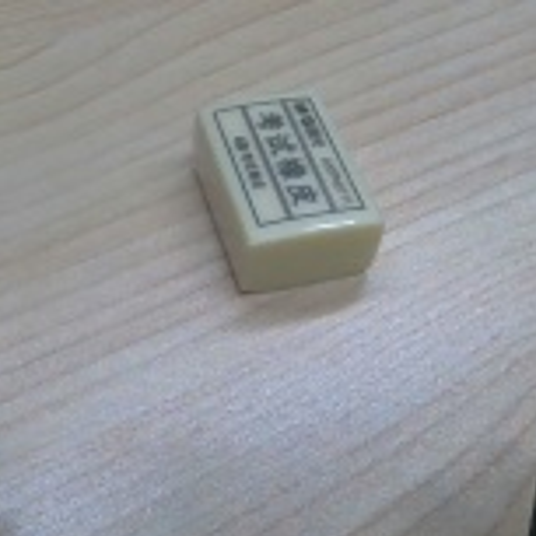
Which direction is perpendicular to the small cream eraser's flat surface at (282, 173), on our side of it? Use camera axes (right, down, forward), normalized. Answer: [0.09, -0.63, -0.77]
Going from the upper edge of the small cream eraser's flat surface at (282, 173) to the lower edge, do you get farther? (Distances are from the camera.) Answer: No
